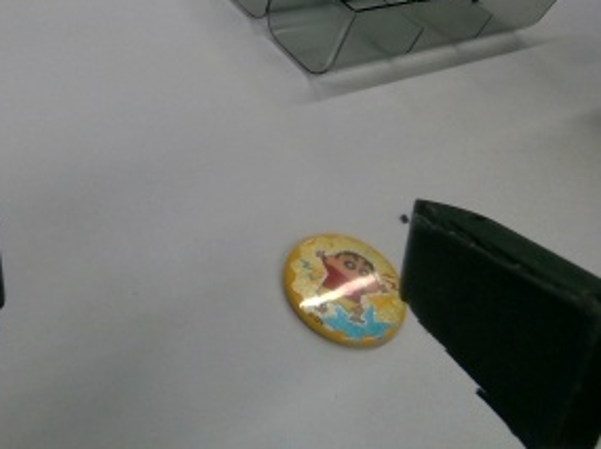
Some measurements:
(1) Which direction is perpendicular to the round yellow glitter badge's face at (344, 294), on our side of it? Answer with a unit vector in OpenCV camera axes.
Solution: (0.33, -0.52, -0.79)
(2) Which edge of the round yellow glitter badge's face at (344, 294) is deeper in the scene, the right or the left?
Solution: The right edge.
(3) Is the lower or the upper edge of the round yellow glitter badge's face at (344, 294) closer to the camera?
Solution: The lower edge.
